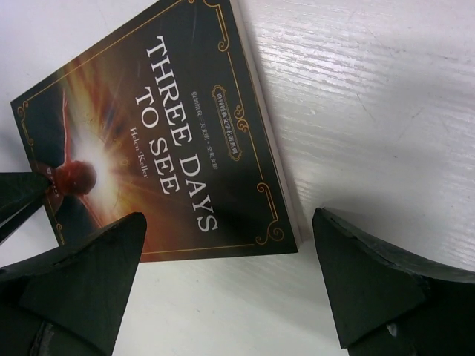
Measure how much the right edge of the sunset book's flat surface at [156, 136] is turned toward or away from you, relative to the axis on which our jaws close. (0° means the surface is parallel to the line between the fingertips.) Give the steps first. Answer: Normal (right, down, forward): (-0.46, 0.23, -0.86)
Line between the fingertips: (1.00, -0.01, -0.01)
Result: toward me by 27 degrees
